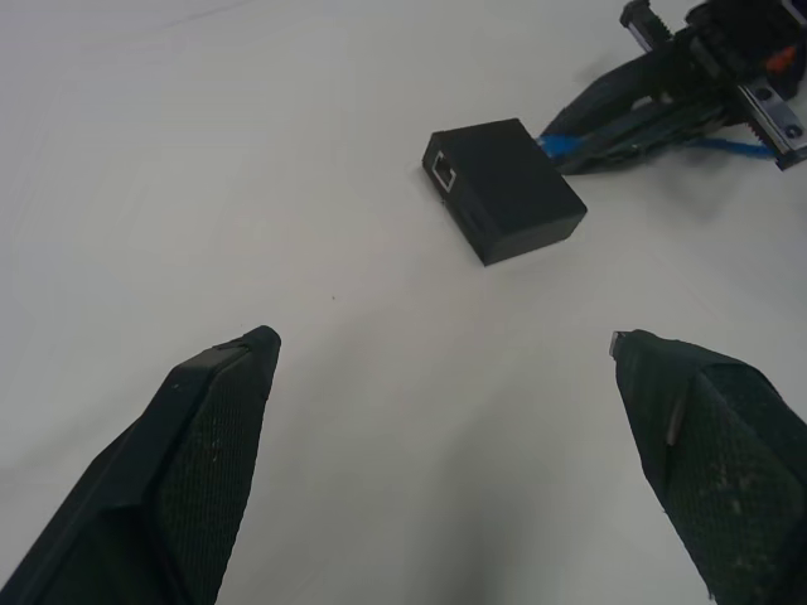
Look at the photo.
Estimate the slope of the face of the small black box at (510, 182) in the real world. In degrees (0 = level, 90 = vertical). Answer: 4 deg
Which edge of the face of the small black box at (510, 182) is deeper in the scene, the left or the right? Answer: Right
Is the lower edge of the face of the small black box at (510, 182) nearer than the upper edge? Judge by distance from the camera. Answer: Yes
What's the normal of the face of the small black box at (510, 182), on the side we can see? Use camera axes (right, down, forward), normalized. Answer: [0.16, -0.50, -0.85]
